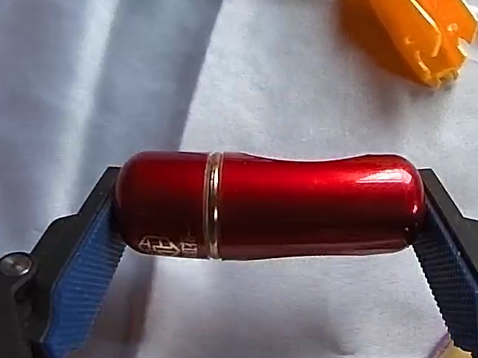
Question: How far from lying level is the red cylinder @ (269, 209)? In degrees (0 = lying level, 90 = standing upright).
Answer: 3°

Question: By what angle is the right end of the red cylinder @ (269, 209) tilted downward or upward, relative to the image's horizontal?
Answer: 1° down

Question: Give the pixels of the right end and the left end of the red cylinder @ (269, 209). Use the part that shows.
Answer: (424, 206) and (115, 201)

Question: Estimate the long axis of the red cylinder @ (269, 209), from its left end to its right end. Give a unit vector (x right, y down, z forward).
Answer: x=1.00, y=0.03, z=-0.05

